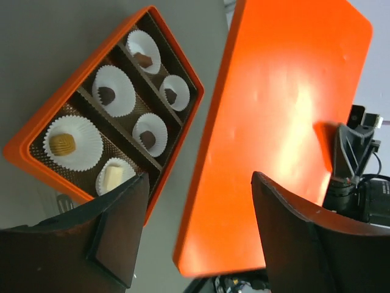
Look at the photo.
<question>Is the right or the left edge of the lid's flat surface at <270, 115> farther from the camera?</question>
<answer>right</answer>
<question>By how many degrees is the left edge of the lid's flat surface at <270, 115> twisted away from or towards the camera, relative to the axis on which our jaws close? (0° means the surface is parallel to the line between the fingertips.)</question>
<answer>towards by 28 deg</answer>
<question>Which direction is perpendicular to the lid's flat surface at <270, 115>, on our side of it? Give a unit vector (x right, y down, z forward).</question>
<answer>(0.44, 0.18, -0.88)</answer>
